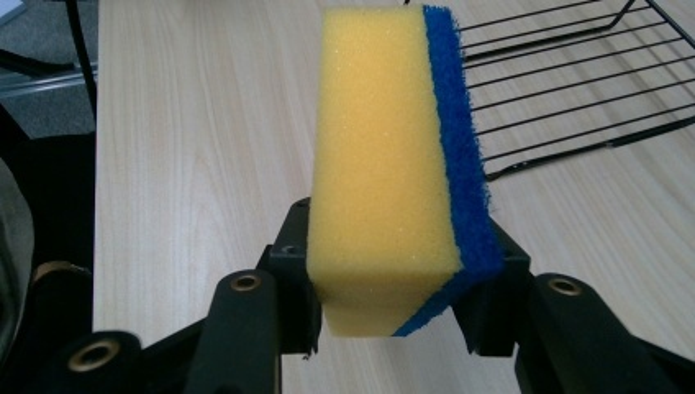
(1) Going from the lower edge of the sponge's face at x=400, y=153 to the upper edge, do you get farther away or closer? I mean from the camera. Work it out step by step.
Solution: Normal (right, down, forward): x=-0.01, y=-0.37, z=-0.93
Result: Farther away
